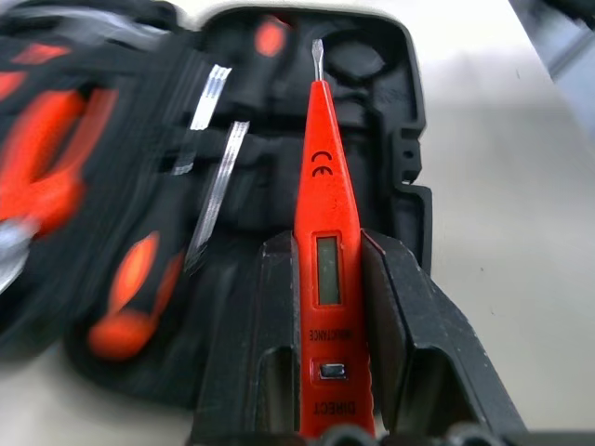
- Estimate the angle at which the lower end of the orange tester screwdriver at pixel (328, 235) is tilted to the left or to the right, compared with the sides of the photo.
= Right by 3°.
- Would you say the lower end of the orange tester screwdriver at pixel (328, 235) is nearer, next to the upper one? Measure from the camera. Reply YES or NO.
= YES
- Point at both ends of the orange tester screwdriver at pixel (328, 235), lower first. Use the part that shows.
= (339, 436) and (318, 42)
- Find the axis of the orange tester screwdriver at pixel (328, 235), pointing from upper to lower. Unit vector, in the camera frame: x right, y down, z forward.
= [0.01, 0.87, -0.49]
